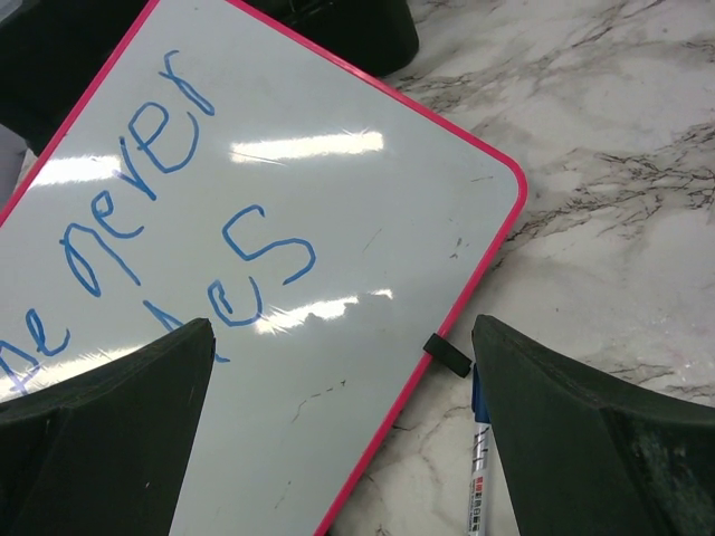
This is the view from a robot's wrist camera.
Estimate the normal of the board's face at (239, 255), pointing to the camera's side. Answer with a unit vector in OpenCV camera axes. (-0.02, -0.10, -0.99)
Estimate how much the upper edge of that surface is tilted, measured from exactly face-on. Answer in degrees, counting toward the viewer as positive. -8
